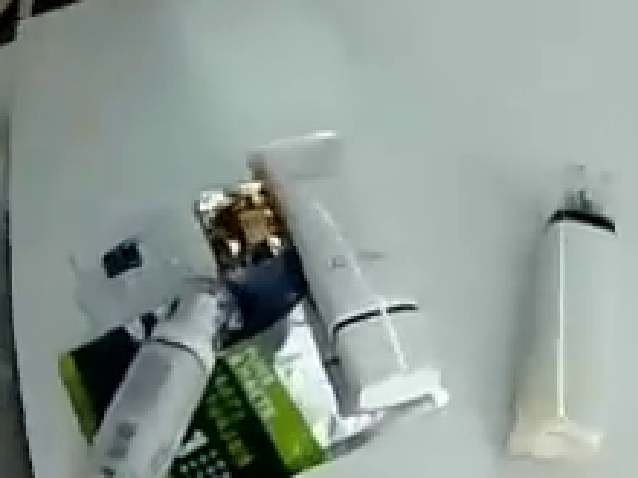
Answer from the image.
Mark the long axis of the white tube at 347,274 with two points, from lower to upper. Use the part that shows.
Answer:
406,410 and 291,137
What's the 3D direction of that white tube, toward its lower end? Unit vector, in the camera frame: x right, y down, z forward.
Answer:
(0.27, 0.67, -0.69)
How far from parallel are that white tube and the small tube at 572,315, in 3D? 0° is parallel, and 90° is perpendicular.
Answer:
36°
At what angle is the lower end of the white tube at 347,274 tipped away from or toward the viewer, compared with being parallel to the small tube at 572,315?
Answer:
7° toward
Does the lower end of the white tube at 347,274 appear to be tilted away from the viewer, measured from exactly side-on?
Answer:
No
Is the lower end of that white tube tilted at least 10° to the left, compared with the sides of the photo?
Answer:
No
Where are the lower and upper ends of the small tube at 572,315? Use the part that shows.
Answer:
552,460 and 586,169
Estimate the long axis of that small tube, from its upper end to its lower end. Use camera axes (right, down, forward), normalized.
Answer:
(-0.33, 0.74, -0.58)
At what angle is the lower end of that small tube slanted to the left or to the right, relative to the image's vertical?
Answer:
7° left
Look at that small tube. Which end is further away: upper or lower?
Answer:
Upper
